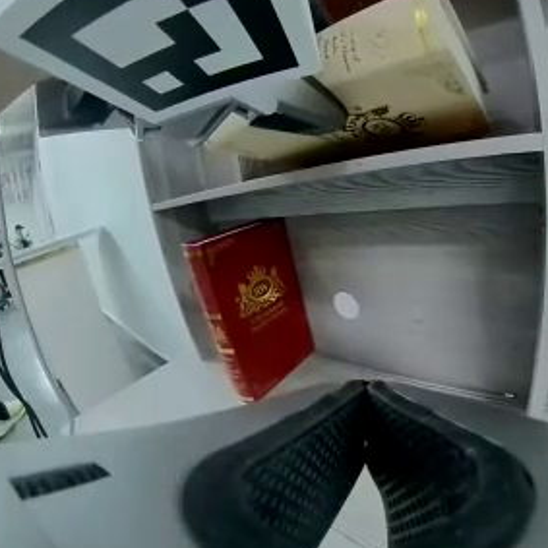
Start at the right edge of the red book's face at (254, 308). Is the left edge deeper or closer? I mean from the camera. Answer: Closer
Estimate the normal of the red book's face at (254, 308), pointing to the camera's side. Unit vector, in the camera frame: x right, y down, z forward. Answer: [0.67, 0.05, -0.74]
